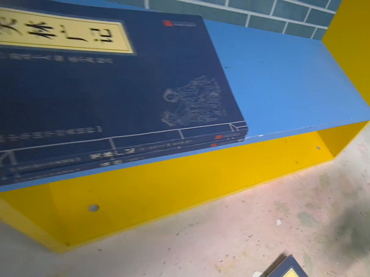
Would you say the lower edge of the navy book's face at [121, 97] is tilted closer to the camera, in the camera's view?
Yes
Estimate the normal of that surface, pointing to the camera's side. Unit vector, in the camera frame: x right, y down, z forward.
x=0.10, y=-0.50, z=-0.86
